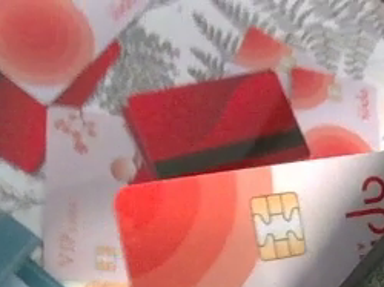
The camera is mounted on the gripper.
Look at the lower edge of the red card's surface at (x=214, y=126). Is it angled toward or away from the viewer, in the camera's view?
Toward the viewer.
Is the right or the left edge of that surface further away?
The right edge.
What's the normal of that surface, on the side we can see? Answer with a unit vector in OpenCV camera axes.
[0.20, -0.48, -0.85]
